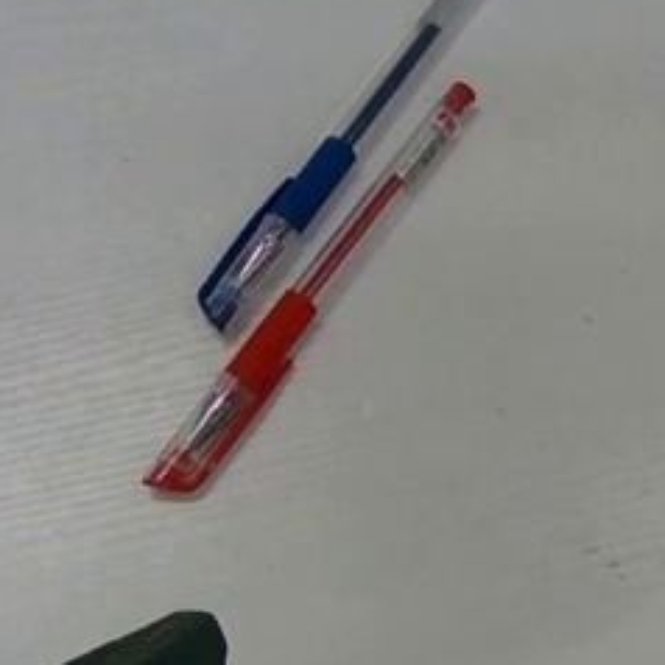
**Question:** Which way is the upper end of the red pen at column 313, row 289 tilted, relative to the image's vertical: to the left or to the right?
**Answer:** to the right

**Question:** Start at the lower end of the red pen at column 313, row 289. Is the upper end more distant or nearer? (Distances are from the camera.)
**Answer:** more distant

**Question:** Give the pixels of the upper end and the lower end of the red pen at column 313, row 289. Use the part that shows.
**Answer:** column 466, row 83 and column 163, row 495

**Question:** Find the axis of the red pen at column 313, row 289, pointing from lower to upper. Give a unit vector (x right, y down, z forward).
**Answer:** x=0.55, y=-0.77, z=0.31

